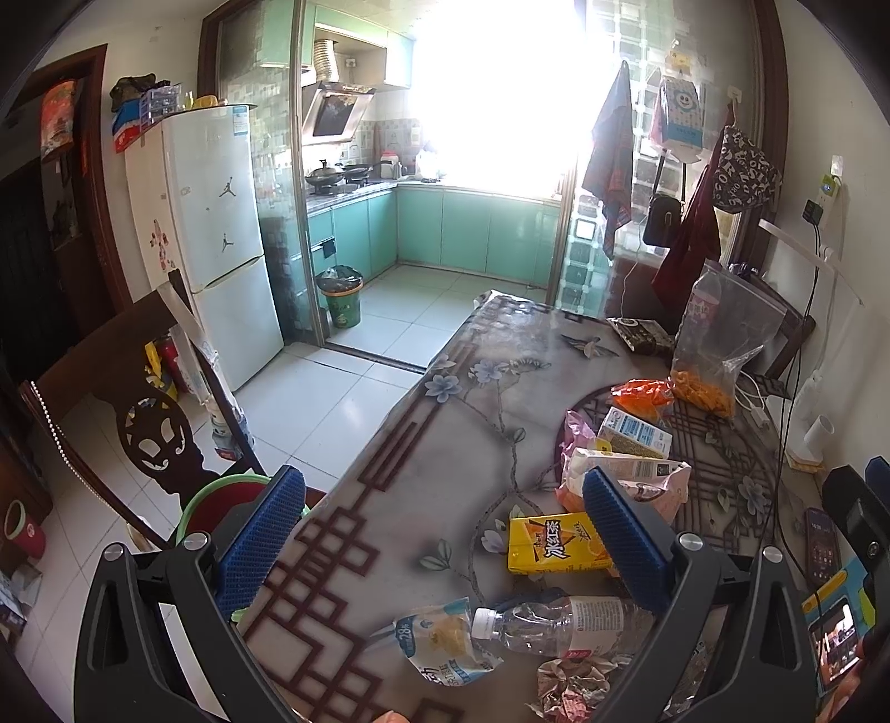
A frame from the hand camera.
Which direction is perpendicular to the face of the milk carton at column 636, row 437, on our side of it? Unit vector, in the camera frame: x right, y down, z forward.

(0.07, -0.80, -0.60)

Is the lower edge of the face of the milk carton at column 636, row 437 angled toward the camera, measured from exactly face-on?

Yes.

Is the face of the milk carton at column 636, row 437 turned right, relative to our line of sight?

Yes.

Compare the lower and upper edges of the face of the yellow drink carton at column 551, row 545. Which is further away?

Upper.

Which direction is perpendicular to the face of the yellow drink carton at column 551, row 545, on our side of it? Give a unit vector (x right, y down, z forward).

(-0.25, -0.72, -0.64)

